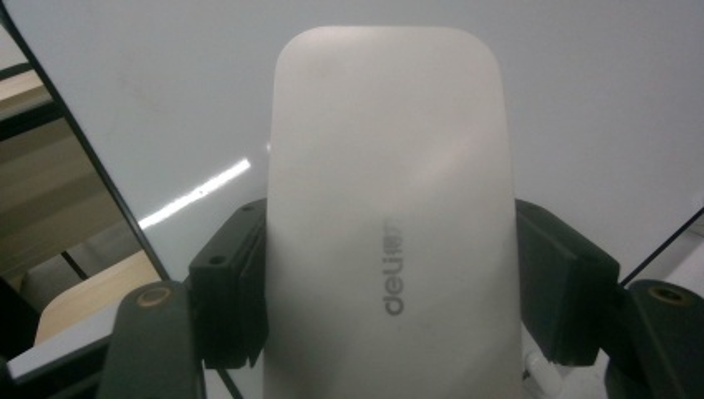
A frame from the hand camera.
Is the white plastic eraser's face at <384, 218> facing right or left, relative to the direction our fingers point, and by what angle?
1 degree right.
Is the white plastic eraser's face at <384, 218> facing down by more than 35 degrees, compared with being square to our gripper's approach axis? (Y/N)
N
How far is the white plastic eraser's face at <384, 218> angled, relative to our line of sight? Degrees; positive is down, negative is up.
-6
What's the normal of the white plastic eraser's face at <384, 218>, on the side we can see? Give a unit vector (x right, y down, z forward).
(0.01, -0.16, -0.99)
